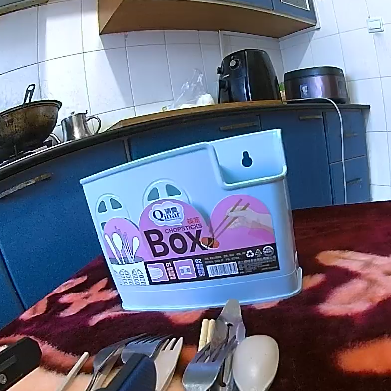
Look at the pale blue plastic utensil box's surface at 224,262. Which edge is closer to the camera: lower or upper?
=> the upper edge
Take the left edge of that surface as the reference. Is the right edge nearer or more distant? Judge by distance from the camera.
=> nearer
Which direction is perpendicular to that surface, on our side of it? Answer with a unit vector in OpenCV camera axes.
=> (-0.28, 0.20, -0.94)
